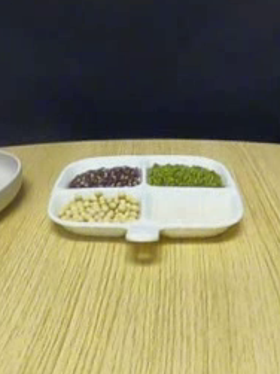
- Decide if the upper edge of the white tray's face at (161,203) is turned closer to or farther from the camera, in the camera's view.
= Farther
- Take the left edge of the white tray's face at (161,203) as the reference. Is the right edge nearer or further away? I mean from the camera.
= Nearer
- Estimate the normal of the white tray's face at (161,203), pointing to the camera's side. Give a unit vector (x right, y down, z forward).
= (-0.12, -0.91, -0.41)
